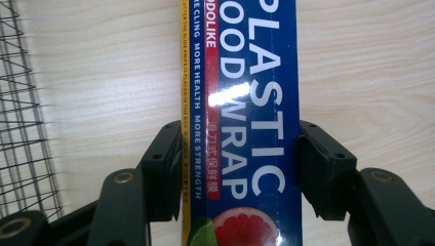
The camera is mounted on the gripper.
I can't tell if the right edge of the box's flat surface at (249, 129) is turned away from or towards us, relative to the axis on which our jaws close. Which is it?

Away

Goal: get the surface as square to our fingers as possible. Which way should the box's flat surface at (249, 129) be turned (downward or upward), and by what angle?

Turn it down by 24 deg

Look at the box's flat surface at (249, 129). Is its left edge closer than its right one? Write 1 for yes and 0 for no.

1

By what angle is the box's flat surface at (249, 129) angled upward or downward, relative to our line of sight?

Up by 5 deg

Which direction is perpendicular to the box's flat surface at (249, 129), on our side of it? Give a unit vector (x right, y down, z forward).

x=0.19, y=-0.12, z=-0.97

